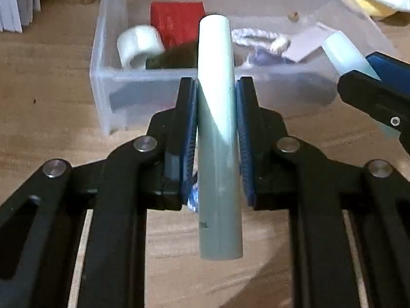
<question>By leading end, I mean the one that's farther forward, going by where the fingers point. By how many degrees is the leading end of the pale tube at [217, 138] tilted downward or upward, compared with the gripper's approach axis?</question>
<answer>Up by 37°.</answer>
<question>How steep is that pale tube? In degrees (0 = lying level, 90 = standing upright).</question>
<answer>15°.</answer>
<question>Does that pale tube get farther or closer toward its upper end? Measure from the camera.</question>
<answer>Farther.</answer>
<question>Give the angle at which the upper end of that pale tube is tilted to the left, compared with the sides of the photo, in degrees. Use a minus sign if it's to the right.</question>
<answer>1</answer>
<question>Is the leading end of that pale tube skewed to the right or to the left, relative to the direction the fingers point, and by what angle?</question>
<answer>Left by 1°.</answer>
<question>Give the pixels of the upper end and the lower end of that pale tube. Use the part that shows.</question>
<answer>[215, 14] and [220, 259]</answer>
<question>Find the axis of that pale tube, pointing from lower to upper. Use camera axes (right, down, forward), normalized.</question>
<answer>[0.00, -0.98, 0.19]</answer>
